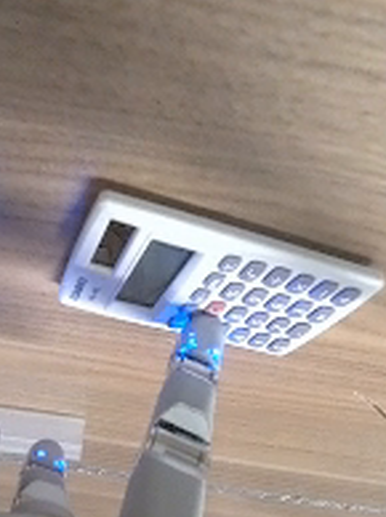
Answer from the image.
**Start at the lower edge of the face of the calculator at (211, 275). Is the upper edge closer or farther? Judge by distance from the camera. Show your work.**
Normal (right, down, forward): x=-0.02, y=0.79, z=-0.61
Result: closer

